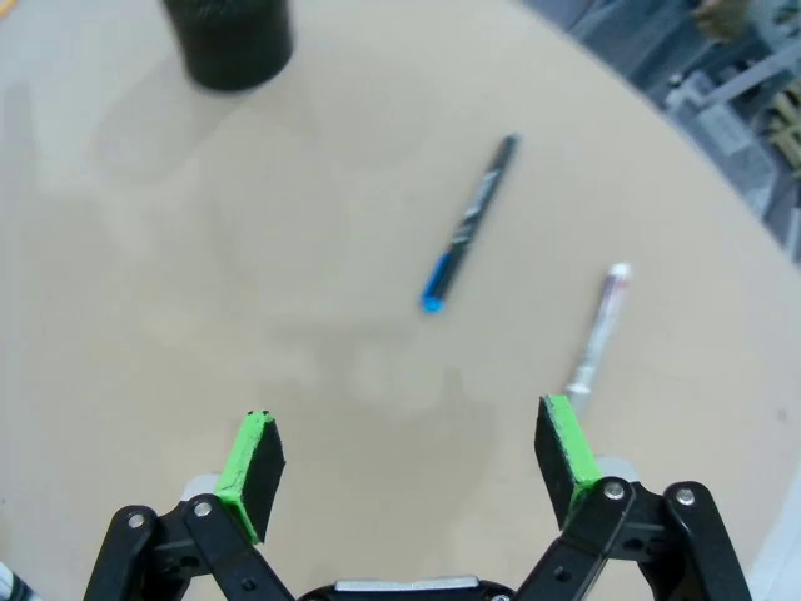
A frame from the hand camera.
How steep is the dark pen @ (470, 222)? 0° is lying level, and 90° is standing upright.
1 degree
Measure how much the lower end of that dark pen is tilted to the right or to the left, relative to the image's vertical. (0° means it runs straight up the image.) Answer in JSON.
{"direction": "left", "degrees": 26}
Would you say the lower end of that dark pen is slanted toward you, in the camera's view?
yes
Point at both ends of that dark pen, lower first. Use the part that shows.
(426, 311) and (514, 133)
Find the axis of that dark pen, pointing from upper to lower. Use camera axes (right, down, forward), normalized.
x=-0.45, y=0.87, z=-0.19
